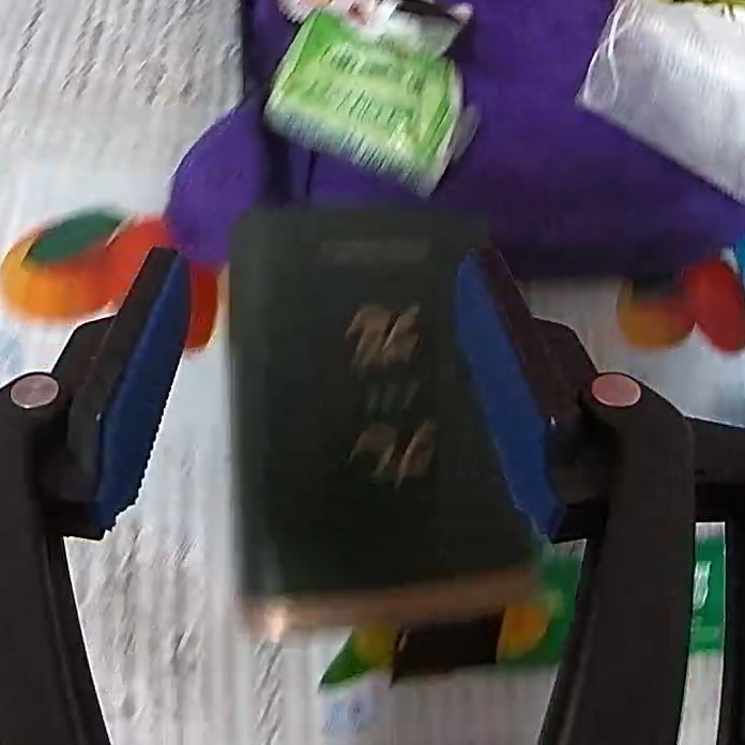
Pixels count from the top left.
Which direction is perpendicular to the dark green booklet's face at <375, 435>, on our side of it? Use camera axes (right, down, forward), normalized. (0.22, -0.21, -0.95)
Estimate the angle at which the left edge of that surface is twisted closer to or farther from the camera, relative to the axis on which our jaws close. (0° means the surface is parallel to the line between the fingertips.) closer by 8°
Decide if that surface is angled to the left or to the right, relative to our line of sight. right
